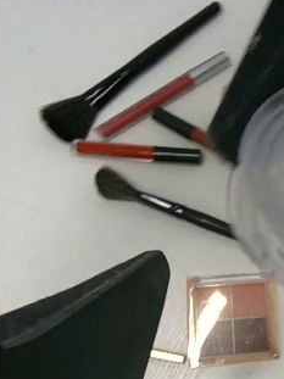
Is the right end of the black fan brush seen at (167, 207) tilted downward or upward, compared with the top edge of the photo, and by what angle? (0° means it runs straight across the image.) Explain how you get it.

Ends: right (235, 232); left (93, 179)
Result: Down by 20°

